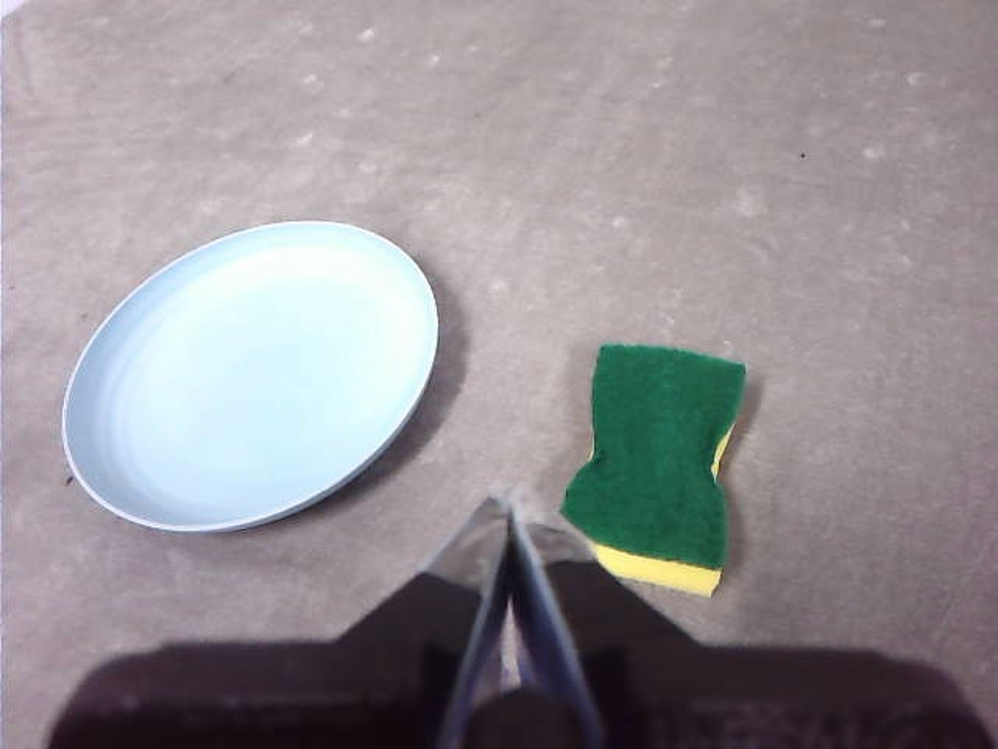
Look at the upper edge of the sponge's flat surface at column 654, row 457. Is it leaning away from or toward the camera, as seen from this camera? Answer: away
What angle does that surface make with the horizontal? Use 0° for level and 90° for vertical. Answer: 4 degrees
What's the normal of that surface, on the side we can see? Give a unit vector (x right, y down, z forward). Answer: x=-0.19, y=-0.53, z=-0.83
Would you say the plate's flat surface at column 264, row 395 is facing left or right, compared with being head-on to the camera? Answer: left
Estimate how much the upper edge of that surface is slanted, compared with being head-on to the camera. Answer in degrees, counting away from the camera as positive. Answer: 37
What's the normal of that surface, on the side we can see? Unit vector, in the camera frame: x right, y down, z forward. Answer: x=-0.15, y=-0.58, z=-0.80
